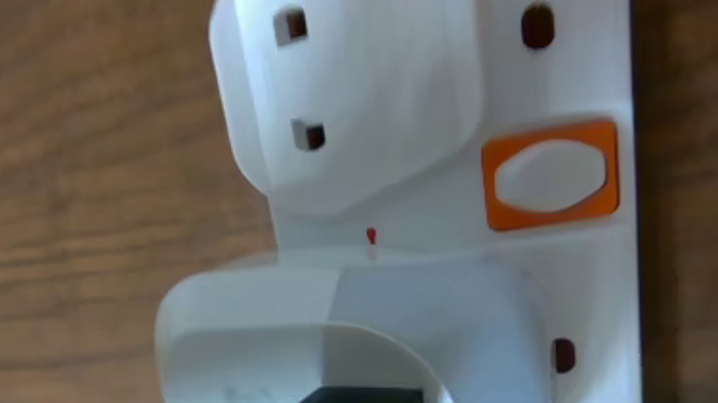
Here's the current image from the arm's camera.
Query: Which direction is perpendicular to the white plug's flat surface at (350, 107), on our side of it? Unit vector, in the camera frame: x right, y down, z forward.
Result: [-0.34, 0.10, -0.93]
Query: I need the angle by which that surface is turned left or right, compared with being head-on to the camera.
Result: left by 21 degrees
